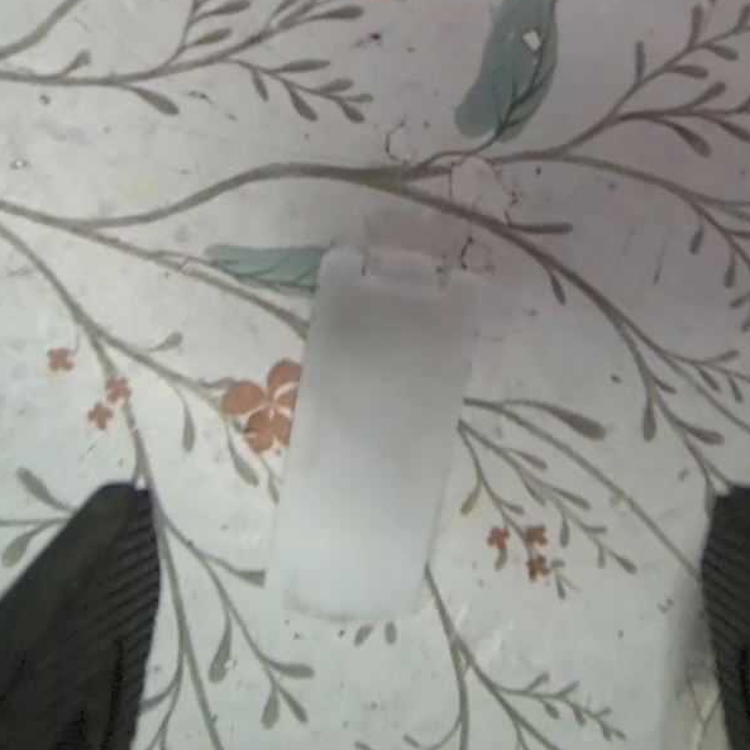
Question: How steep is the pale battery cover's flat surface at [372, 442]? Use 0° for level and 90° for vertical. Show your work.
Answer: Normal (right, down, forward): [0.01, 0.48, -0.88]
Up: [0.01, 0.48, -0.88]
Result: 0°.

